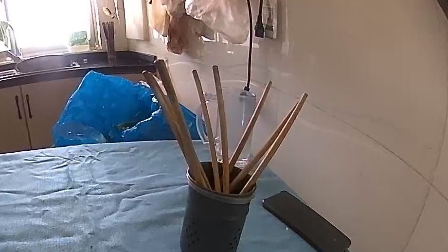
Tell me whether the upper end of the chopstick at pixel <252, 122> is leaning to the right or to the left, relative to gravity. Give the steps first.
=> Ends: upper <270, 80>; lower <231, 164>
Axis, lower to upper (right, down, forward): x=0.47, y=-0.87, z=0.17
Up: x=0.15, y=-0.96, z=-0.26
Result: right
